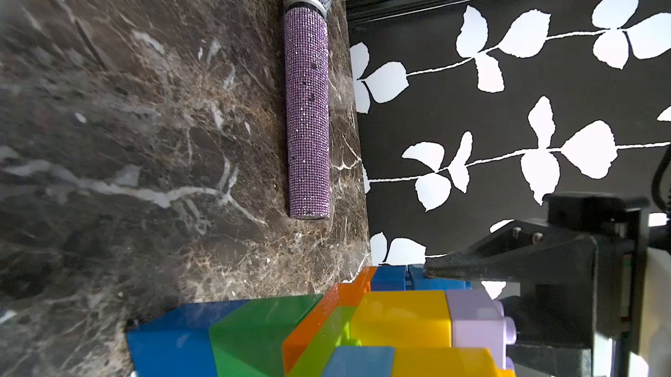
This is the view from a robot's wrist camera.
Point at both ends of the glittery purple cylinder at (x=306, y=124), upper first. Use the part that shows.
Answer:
(x=303, y=6) and (x=308, y=219)
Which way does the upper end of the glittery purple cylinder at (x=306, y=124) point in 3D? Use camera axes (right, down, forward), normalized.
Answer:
[-0.01, -0.98, 0.20]
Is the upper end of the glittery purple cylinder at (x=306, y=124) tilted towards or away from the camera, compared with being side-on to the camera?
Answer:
away from the camera
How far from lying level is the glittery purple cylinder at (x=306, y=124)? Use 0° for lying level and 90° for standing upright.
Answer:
3°
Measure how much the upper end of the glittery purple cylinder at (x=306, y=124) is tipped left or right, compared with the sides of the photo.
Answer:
left by 1°
